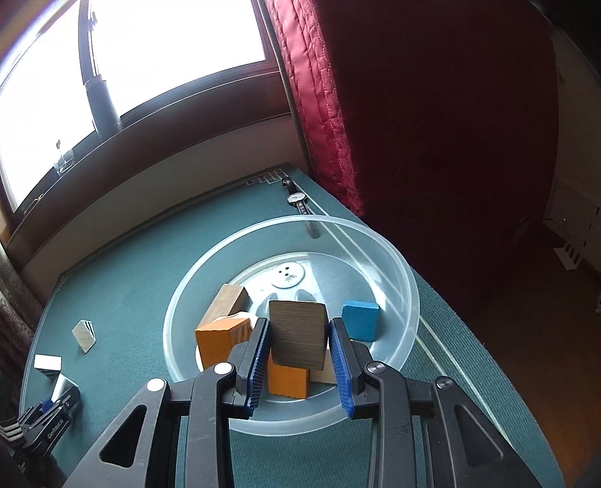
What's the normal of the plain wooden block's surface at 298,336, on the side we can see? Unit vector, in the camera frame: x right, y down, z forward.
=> [-0.34, -0.02, -0.94]
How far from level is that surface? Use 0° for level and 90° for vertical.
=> 49 deg
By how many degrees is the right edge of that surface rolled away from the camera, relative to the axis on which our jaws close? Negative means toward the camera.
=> -20
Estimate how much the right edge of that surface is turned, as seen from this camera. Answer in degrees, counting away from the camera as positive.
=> -22
